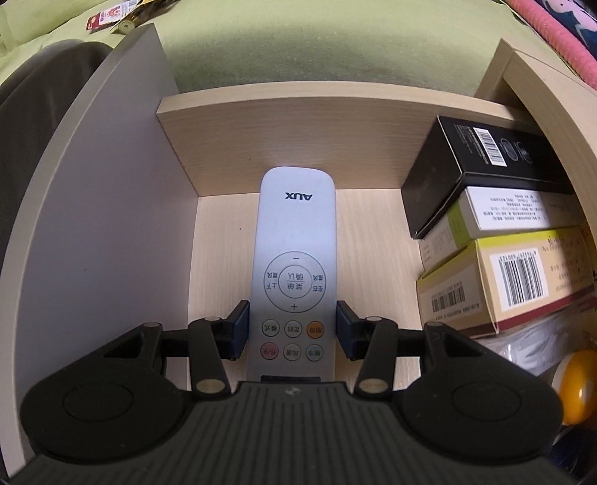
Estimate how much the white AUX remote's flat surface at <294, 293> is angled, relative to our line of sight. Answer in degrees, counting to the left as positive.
0
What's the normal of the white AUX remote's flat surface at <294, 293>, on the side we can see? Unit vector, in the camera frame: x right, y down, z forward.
x=0.01, y=-0.31, z=-0.95
